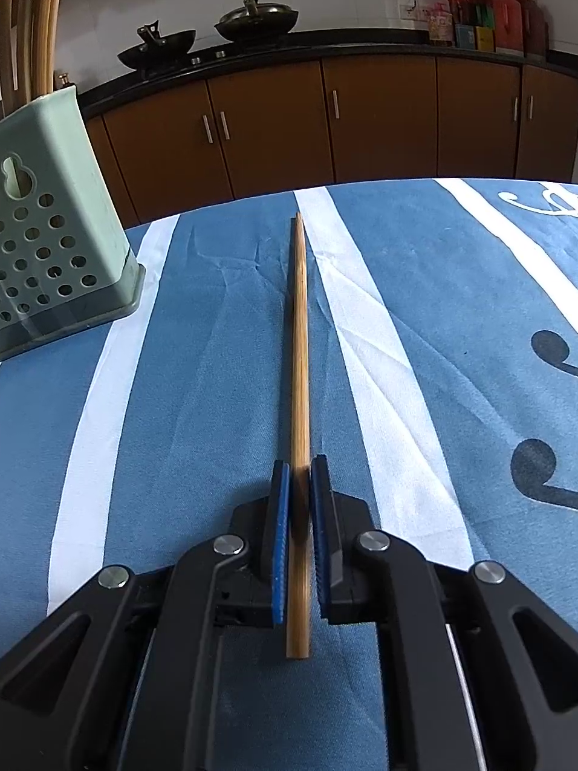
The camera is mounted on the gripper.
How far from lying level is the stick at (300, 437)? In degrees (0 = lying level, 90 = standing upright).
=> 1°
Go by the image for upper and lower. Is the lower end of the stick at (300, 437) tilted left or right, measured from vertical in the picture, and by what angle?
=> 0°
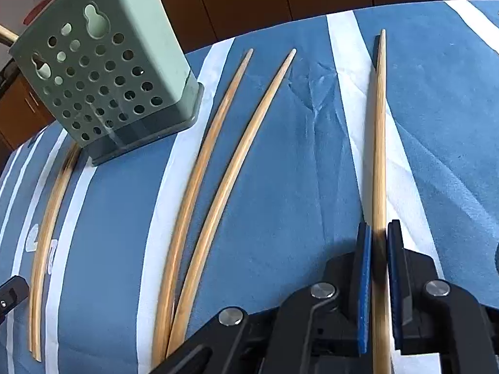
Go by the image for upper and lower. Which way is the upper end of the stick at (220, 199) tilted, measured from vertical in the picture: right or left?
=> Right
